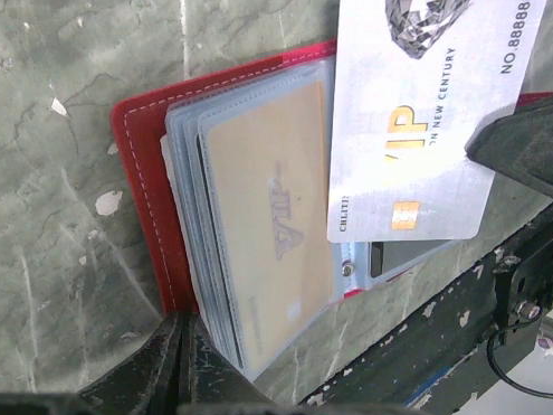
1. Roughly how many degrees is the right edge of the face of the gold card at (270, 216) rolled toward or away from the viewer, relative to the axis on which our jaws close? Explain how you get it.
Normal (right, down, forward): x=0.70, y=0.20, z=-0.68
Line between the fingertips: x=0.99, y=0.01, z=0.14
Result: Away by 37 degrees
